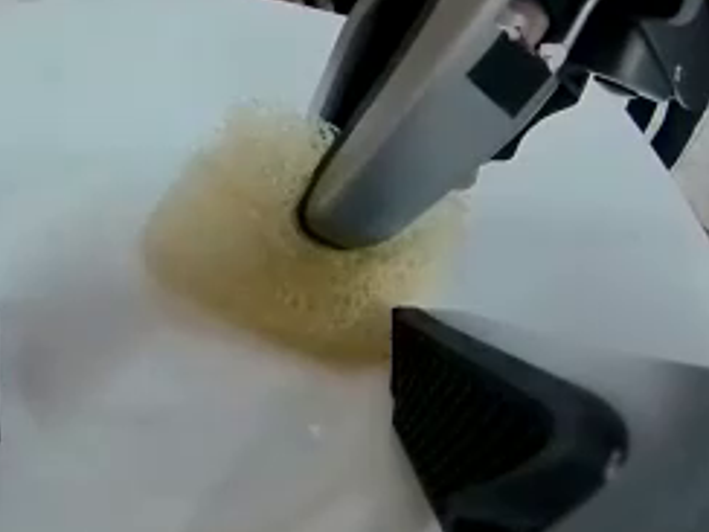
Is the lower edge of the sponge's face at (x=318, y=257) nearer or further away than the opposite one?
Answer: further away
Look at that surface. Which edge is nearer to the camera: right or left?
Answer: the left edge
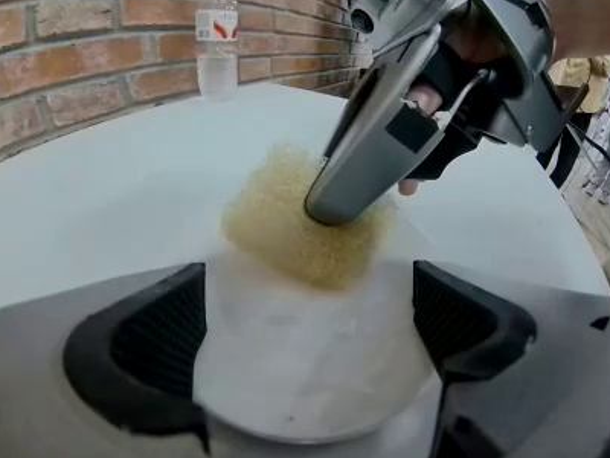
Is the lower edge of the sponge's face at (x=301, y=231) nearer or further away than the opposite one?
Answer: further away
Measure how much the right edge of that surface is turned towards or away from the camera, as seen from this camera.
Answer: 7° away from the camera
